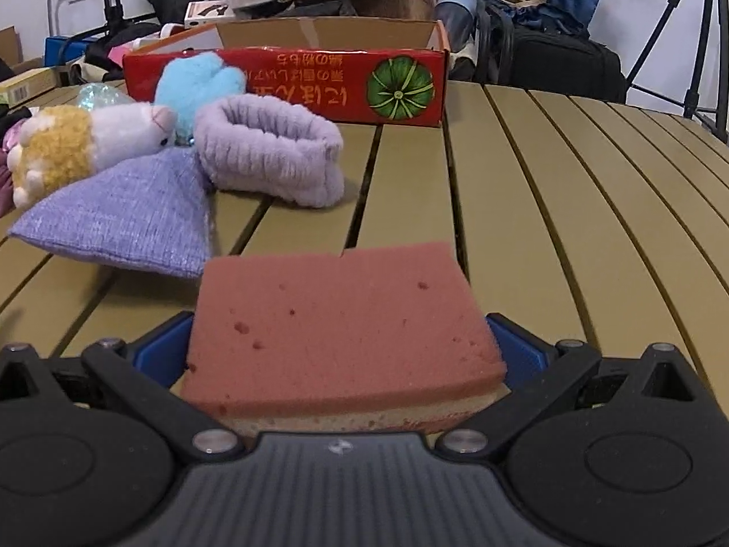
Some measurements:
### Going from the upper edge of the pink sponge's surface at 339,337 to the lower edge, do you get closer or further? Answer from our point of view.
Closer

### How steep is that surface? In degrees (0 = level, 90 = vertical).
2°

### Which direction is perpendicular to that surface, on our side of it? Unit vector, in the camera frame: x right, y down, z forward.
[0.05, -0.75, -0.66]

